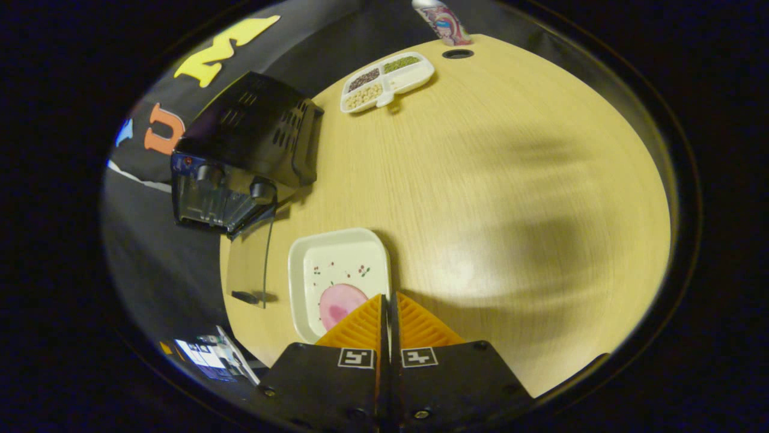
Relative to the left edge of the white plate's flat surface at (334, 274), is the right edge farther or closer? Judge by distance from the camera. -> closer
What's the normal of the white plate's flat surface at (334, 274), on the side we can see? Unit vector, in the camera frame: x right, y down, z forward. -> x=-0.51, y=-0.25, z=-0.82
